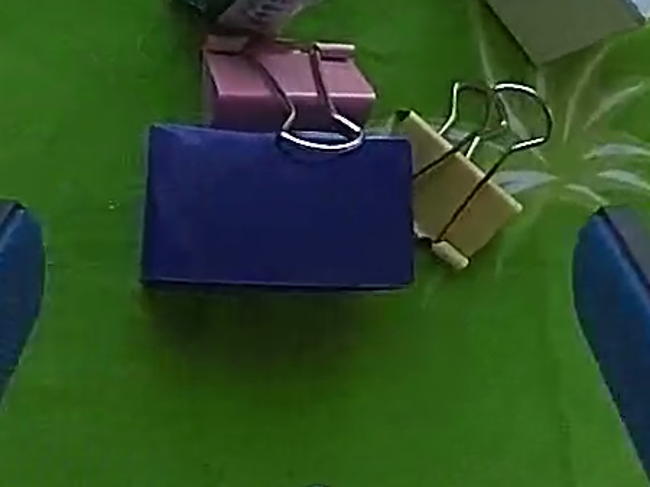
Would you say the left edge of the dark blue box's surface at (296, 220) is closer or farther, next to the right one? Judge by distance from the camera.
closer
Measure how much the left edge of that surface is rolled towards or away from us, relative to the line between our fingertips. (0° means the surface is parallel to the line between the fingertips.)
towards by 15°
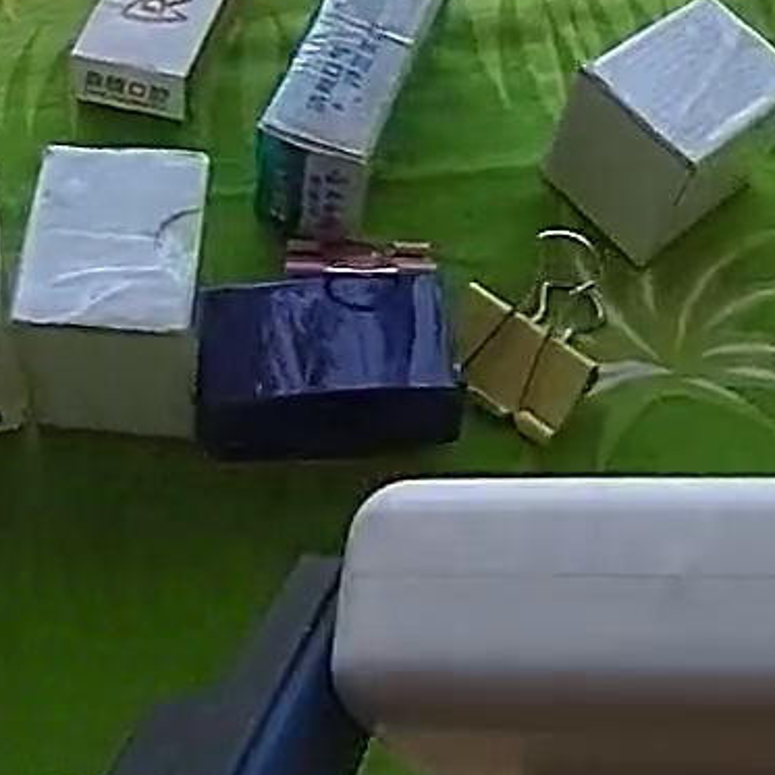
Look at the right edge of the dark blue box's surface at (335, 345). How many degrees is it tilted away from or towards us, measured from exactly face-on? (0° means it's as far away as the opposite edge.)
towards by 3°
